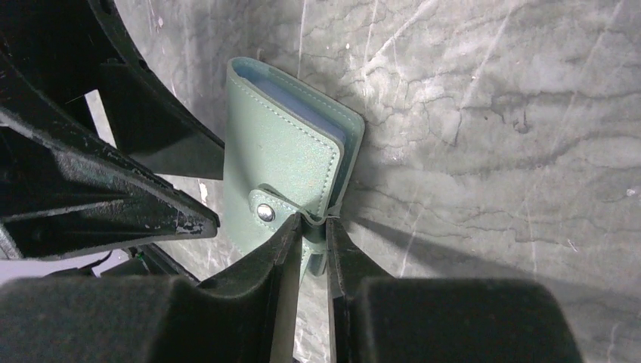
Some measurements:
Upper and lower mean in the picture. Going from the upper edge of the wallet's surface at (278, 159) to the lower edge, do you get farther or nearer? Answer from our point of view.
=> farther
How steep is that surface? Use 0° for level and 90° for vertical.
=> 7 degrees
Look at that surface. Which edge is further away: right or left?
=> left
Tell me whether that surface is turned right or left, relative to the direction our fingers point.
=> left
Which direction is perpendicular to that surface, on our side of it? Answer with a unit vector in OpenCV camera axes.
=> [-0.60, 0.36, -0.71]
